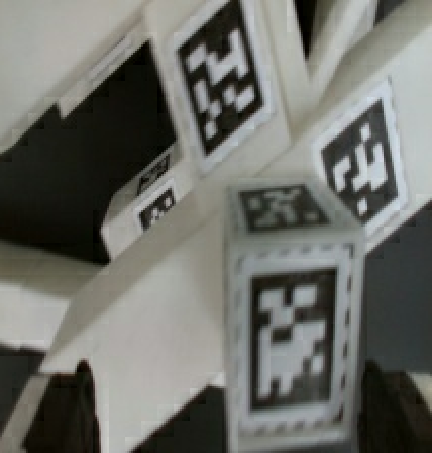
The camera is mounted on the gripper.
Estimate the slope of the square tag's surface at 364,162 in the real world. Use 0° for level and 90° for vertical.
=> 1 deg
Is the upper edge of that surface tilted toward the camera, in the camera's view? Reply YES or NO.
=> YES
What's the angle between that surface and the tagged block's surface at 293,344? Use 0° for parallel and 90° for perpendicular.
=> 0 deg
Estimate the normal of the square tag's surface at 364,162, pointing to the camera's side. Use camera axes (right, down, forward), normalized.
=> [0.06, 0.31, -0.95]
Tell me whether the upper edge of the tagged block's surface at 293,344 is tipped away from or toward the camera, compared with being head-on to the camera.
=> toward
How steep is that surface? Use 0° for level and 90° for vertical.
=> 0 deg
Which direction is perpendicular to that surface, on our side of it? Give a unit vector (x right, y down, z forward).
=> [0.06, 0.31, -0.95]
